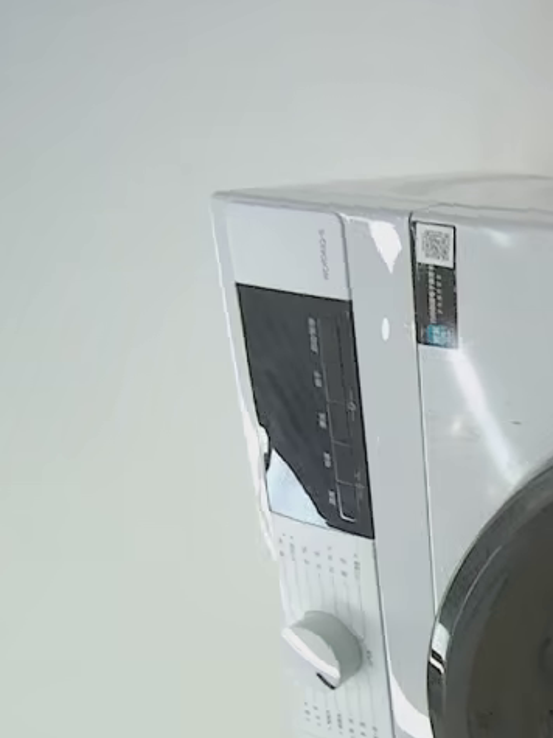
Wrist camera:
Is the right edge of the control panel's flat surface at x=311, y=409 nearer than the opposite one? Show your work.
Normal (right, down, forward): [-0.66, 0.27, -0.70]
Result: Yep
